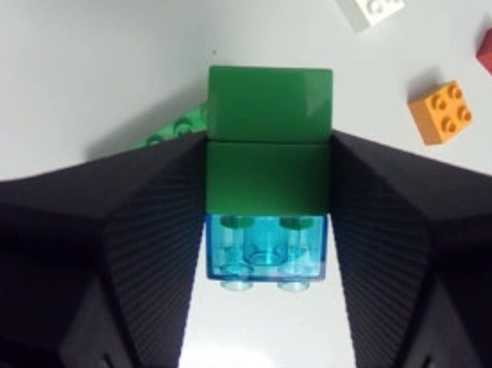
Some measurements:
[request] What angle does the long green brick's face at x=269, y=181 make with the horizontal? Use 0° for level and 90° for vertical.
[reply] 16°.
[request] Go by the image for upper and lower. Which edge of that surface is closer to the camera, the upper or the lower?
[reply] The upper edge.
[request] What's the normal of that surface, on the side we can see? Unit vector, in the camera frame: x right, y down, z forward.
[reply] x=-0.04, y=0.17, z=-0.98
